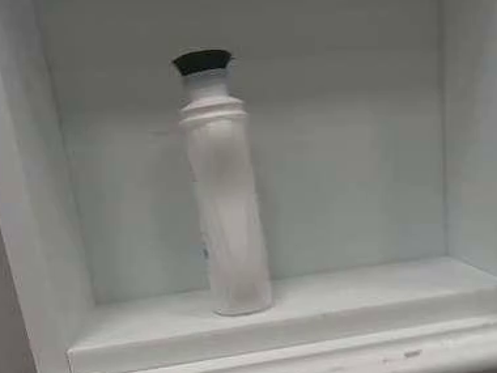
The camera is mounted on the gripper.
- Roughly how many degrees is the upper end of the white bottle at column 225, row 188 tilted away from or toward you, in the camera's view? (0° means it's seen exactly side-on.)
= Toward by 2 degrees.
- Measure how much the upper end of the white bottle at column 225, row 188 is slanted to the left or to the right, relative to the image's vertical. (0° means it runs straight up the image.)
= Left by 9 degrees.
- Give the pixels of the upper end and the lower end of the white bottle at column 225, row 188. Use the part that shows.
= column 203, row 50 and column 246, row 314
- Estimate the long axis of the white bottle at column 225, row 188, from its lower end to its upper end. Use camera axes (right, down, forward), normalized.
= [-0.15, -0.99, -0.04]
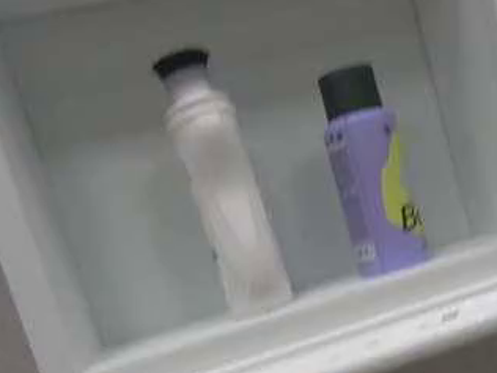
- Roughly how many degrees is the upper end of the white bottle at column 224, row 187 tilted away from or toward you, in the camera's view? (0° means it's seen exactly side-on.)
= Away by 5 degrees.
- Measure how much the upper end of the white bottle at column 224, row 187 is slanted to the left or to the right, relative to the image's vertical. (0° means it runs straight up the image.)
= Left by 18 degrees.
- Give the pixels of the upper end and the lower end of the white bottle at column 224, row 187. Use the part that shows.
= column 180, row 51 and column 264, row 311
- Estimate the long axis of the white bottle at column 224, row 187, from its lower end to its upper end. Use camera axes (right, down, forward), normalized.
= [-0.29, -0.95, 0.08]
